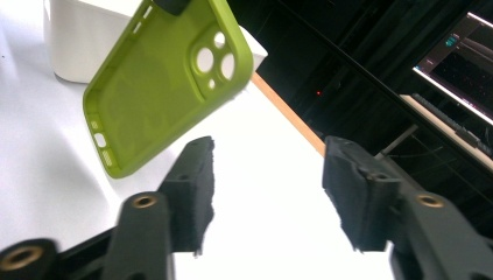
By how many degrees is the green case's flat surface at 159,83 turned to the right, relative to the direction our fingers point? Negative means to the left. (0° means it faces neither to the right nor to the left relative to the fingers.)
-34

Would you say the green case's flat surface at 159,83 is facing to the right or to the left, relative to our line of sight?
to the left

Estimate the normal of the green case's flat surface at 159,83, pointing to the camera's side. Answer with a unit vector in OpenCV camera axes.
[-0.55, 0.14, -0.82]

